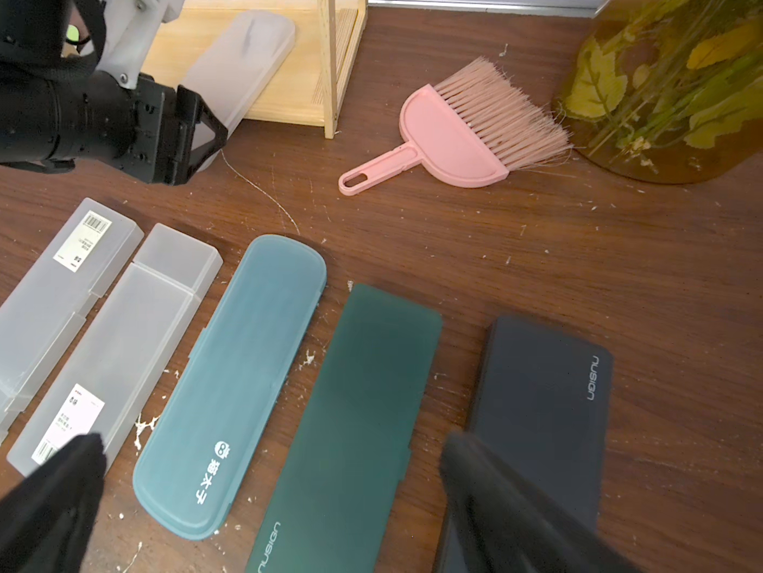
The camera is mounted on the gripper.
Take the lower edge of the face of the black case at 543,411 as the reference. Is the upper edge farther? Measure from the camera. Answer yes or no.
Yes
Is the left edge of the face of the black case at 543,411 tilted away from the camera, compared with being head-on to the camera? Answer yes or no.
No
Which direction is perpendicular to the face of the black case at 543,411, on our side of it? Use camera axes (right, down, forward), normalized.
[0.09, -0.38, -0.92]
